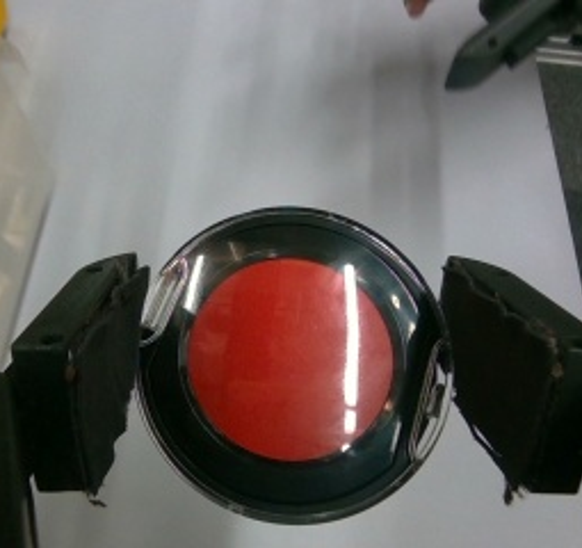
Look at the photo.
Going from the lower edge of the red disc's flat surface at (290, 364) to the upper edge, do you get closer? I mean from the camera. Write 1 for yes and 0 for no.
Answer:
0
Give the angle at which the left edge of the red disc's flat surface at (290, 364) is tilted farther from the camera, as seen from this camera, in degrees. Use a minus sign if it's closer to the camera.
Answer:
-4
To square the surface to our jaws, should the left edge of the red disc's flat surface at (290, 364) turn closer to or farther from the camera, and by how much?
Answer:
Turn it closer to the camera by 1 degree
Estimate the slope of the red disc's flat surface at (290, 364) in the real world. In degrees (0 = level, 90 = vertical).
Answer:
3 degrees
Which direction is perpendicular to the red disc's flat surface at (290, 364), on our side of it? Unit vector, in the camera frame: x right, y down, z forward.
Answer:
(0.07, -0.37, -0.93)
